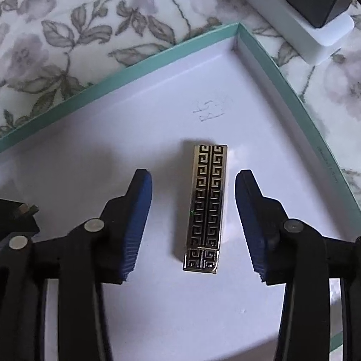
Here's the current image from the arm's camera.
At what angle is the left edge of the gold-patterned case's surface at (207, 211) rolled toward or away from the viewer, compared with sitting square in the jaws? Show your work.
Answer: Normal (right, down, forward): (-0.14, -0.10, -0.98)
Line between the fingertips: (1.00, 0.01, -0.03)
Result: 6 deg away from the viewer.
